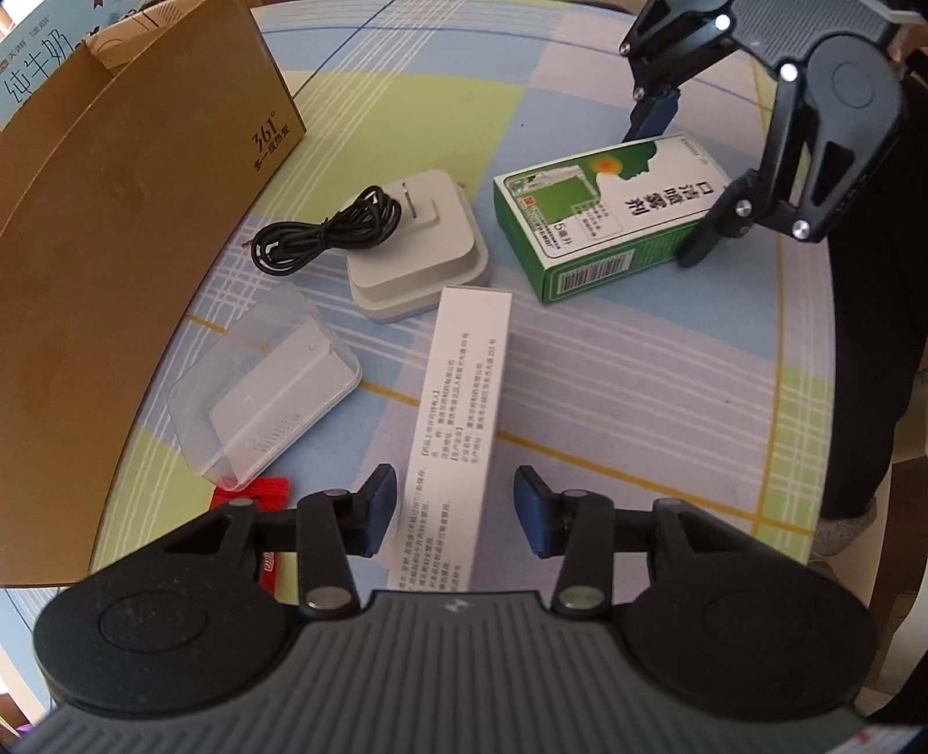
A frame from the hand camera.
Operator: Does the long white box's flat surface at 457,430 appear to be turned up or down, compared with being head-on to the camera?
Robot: up
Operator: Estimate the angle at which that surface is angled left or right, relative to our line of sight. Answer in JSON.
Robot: {"direction": "left", "degrees": 6}
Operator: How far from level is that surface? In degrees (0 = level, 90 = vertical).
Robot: 1°
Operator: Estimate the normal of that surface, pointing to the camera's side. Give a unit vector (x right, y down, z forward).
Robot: (-0.08, -0.31, -0.95)
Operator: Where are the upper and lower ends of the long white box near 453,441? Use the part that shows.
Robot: 478,286 and 427,595
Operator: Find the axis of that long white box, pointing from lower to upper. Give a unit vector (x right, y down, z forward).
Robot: (0.16, -0.94, 0.29)
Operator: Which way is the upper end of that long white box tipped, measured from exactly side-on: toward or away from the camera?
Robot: away
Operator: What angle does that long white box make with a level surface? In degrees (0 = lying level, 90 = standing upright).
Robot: 0°
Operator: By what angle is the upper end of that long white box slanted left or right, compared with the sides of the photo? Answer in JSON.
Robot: {"direction": "right", "degrees": 9}
